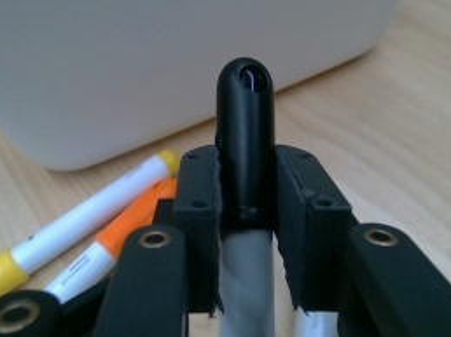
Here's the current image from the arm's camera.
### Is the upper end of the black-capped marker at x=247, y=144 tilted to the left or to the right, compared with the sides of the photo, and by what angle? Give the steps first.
Ends: upper x=245, y=58; lower x=248, y=229
Result: 1° to the left.

